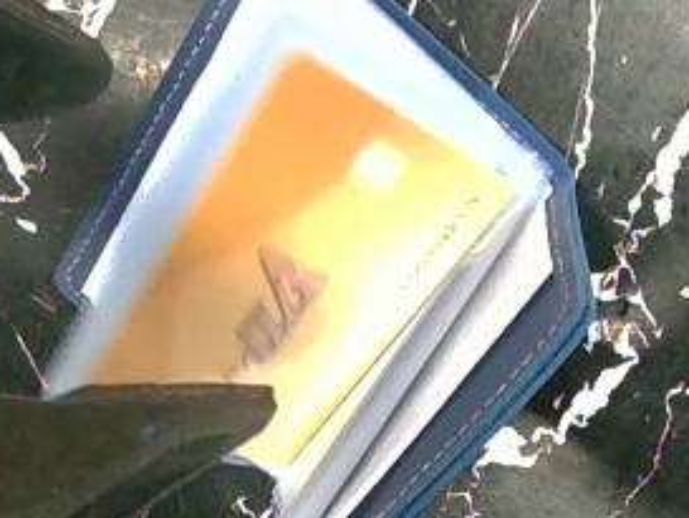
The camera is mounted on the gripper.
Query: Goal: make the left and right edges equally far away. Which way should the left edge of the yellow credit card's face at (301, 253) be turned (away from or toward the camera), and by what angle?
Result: turn it toward the camera by 26°
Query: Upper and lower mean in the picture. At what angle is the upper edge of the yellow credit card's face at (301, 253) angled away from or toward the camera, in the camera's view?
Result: toward by 7°
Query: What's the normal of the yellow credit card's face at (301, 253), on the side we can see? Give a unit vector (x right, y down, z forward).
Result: x=-0.40, y=0.12, z=-0.91
